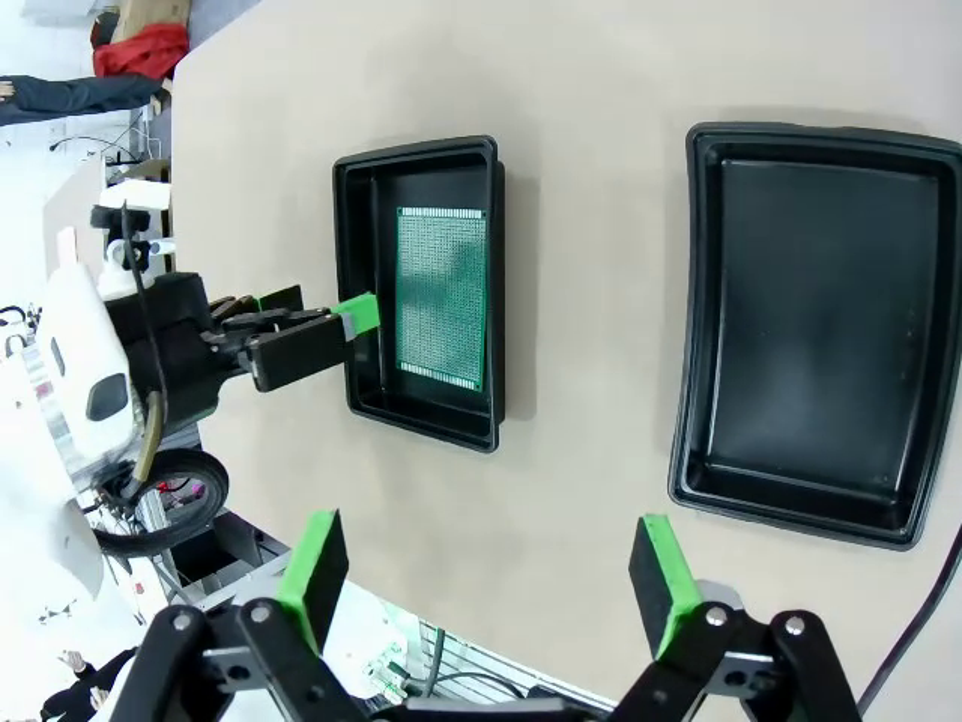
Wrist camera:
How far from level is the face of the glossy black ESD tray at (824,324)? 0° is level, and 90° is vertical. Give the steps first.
Normal (right, down, forward): x=-0.57, y=0.20, z=-0.80
Up: x=-0.57, y=0.21, z=-0.79
Result: 1 degree
